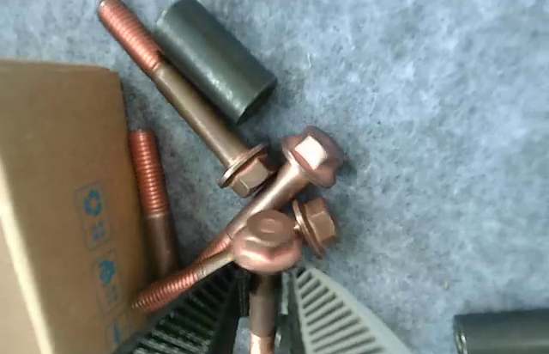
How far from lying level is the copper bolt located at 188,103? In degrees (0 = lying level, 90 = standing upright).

6°

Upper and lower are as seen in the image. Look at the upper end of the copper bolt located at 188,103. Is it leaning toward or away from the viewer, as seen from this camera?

away from the viewer

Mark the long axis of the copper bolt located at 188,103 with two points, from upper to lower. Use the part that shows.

100,3 and 261,185

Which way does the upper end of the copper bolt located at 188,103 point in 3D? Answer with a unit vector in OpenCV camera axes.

[-0.66, -0.74, 0.10]

